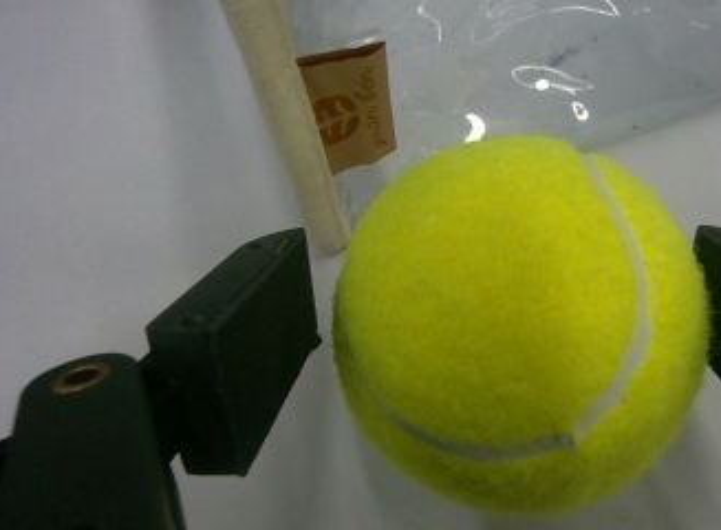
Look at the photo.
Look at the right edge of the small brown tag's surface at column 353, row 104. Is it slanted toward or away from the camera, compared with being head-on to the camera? away
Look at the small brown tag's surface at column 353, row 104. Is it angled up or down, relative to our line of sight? down
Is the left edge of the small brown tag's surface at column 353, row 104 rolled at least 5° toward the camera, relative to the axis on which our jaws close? yes
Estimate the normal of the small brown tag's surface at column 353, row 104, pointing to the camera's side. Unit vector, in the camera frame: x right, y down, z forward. x=0.26, y=0.85, z=-0.46
